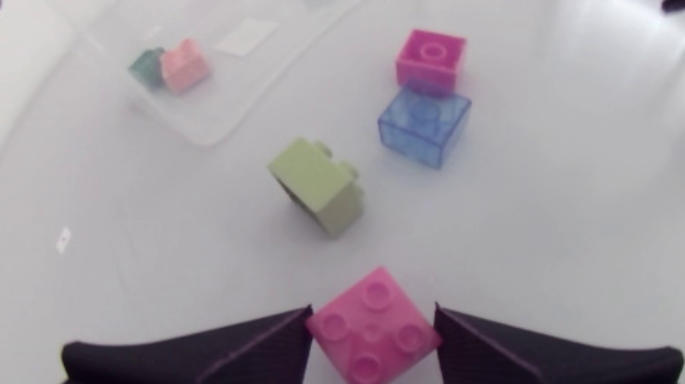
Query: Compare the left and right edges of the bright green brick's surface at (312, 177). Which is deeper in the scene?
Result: left
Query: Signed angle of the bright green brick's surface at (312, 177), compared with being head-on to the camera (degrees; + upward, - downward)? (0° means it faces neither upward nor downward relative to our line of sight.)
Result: 31
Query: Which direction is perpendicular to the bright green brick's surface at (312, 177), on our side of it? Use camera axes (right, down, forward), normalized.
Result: x=-0.17, y=-0.46, z=-0.87
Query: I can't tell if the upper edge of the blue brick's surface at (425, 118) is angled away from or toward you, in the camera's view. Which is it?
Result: away
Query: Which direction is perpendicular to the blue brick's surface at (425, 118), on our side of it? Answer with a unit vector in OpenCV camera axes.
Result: x=-0.16, y=-0.44, z=-0.88
